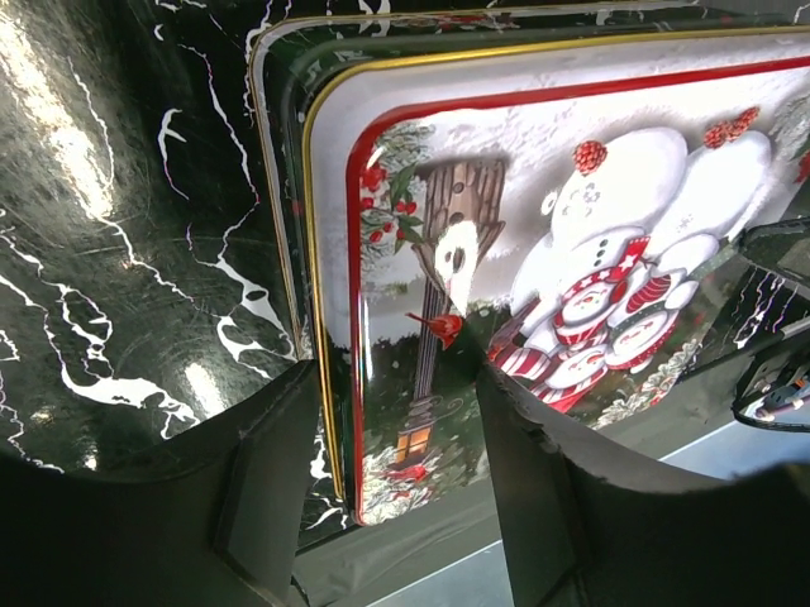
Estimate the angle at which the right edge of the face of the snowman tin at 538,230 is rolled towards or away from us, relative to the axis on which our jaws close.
25° away
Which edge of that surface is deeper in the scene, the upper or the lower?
Lower
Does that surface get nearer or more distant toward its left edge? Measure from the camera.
Nearer
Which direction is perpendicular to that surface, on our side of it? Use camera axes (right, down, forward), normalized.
(0.41, 0.61, -0.68)
